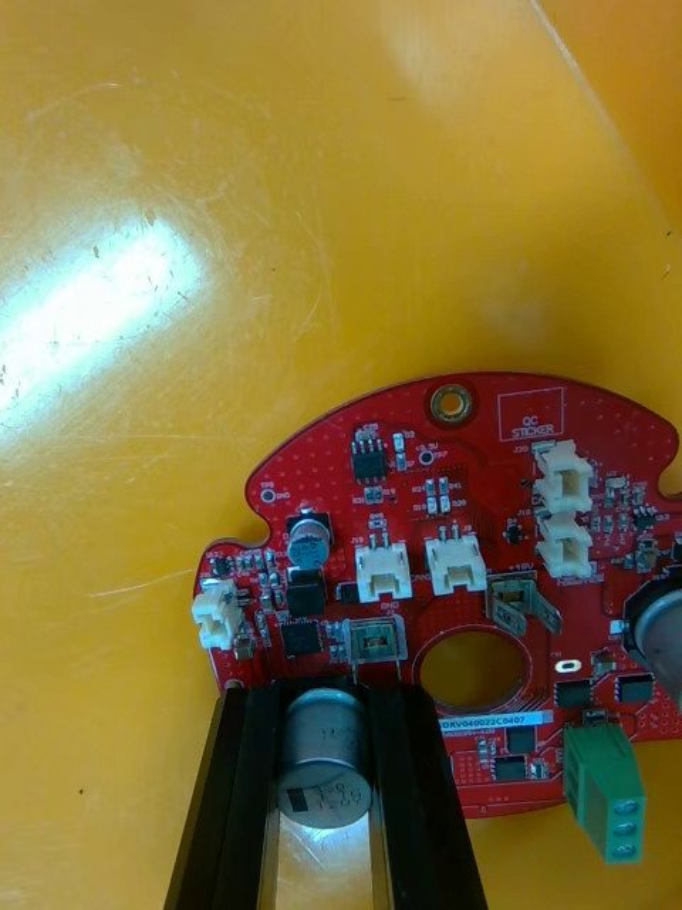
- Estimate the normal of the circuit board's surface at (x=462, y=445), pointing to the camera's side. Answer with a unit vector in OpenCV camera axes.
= [0.05, 0.33, -0.94]
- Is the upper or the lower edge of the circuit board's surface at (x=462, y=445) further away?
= Lower
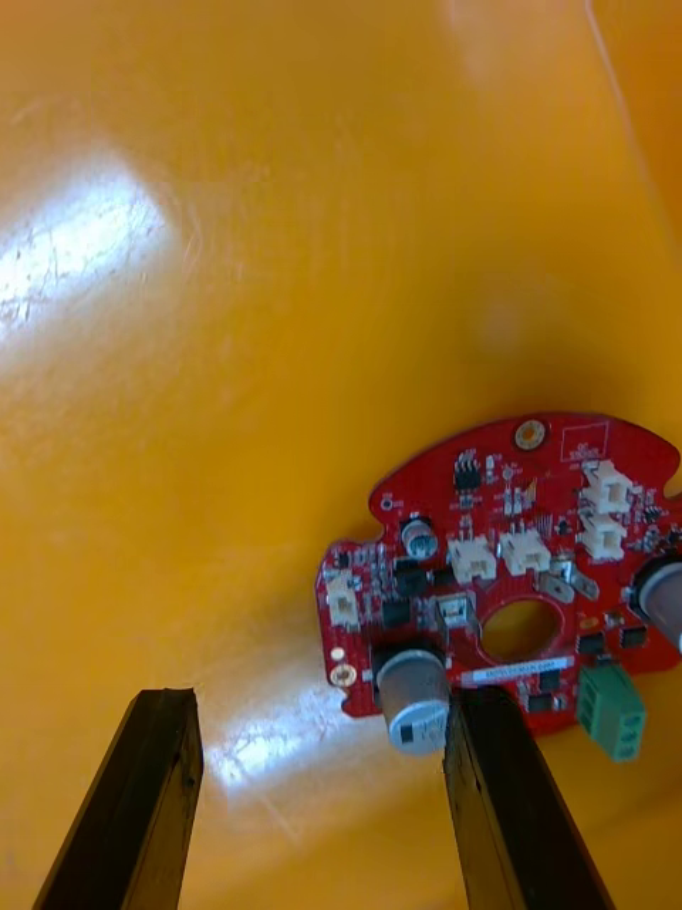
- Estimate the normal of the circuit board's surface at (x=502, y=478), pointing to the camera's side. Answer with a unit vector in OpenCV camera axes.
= [0.12, 0.41, -0.90]
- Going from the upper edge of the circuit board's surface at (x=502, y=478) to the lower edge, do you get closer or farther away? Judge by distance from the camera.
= Farther away
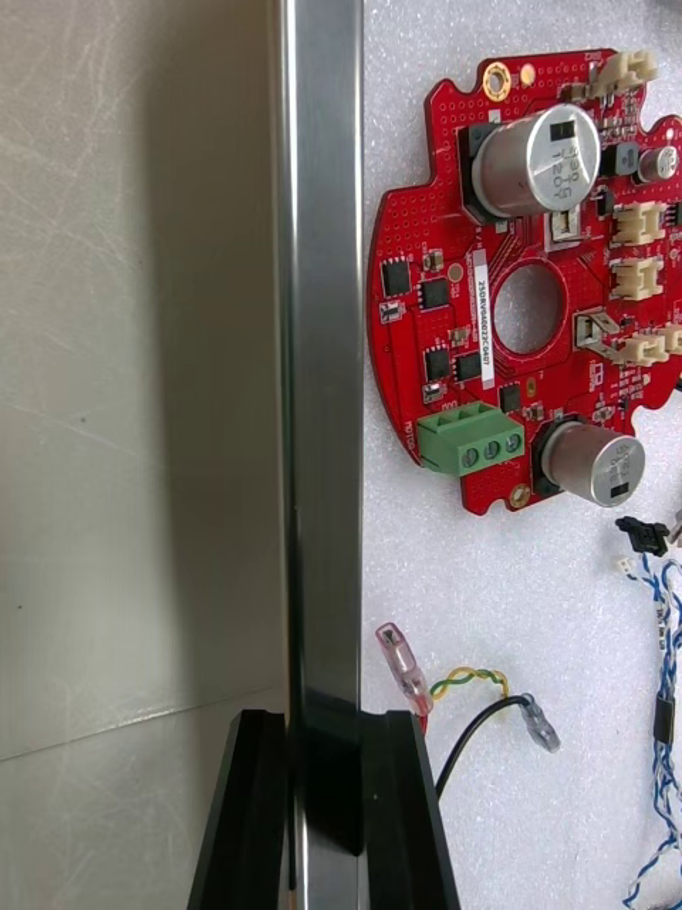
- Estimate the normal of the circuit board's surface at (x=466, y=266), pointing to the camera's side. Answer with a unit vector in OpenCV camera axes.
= [0.37, 0.20, -0.91]
